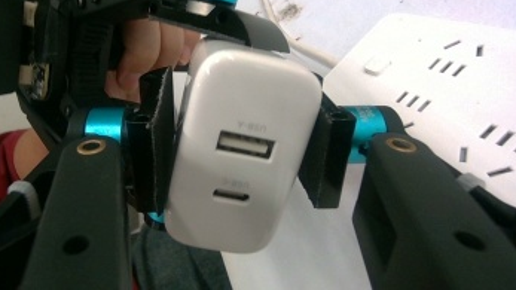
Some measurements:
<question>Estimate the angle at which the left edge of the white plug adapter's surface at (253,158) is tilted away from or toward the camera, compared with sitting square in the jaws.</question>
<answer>away by 1 deg</answer>
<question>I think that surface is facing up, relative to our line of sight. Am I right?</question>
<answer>no</answer>
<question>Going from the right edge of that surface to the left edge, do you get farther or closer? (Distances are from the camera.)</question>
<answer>closer</answer>
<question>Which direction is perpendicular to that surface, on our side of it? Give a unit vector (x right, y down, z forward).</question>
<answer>(0.15, 0.35, -0.92)</answer>
